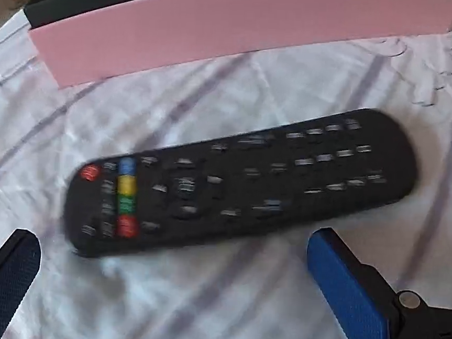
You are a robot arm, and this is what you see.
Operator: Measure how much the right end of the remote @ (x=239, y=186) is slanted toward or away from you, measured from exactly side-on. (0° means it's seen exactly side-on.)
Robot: 7 degrees away
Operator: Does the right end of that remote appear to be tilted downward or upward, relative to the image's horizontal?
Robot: up
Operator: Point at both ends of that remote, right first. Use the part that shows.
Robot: (x=412, y=144) and (x=62, y=215)
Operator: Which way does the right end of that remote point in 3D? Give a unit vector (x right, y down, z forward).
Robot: [0.98, -0.19, 0.06]
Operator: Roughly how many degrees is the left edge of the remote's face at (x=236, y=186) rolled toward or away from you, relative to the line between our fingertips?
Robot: 12 degrees away
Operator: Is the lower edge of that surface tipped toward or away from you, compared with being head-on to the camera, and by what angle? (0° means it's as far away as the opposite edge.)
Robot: 26 degrees toward
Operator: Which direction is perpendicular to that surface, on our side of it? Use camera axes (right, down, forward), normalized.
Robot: [-0.04, -0.49, -0.87]
